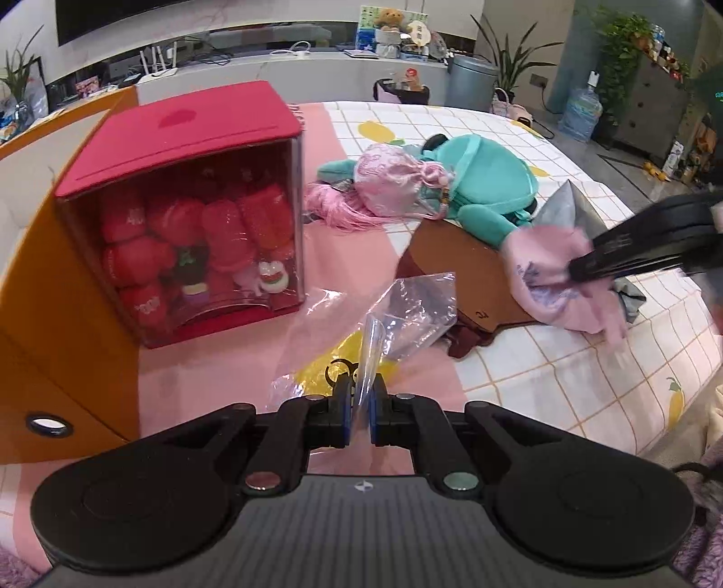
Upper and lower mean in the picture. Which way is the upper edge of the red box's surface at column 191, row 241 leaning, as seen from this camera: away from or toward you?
toward me

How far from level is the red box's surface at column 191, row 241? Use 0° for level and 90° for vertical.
86 degrees

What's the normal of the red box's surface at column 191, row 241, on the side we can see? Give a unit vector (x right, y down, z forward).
[0.39, 0.67, -0.63]

